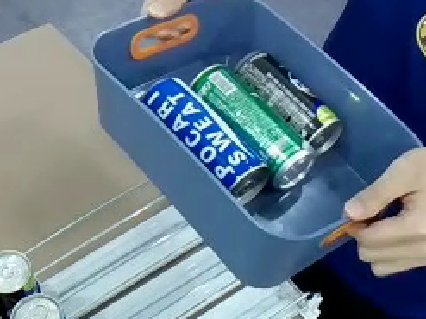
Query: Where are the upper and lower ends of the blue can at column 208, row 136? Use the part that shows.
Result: column 154, row 83 and column 261, row 190
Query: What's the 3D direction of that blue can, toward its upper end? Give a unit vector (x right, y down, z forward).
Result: (-0.63, -0.67, 0.39)
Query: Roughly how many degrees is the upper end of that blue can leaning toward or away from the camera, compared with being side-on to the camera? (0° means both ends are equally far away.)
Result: Away by 25°
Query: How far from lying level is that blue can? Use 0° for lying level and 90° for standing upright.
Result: 5°
